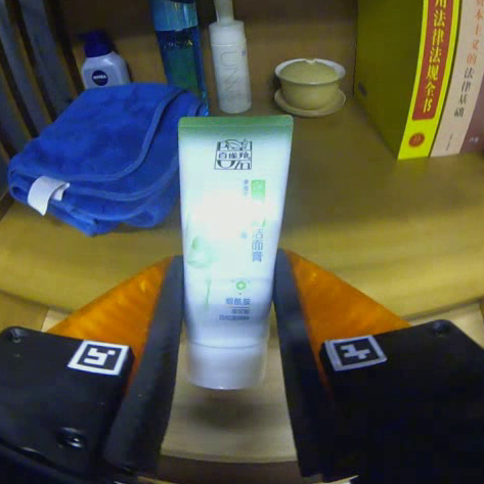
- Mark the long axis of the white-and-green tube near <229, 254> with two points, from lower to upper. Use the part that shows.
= <221, 390> and <236, 113>
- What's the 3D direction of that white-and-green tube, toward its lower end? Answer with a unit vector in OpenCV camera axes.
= [-0.05, 0.95, 0.31]
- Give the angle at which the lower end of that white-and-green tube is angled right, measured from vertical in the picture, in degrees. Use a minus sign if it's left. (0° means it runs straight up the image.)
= -3
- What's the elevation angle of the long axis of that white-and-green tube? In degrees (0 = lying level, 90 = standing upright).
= 50°
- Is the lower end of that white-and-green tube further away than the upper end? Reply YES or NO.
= YES
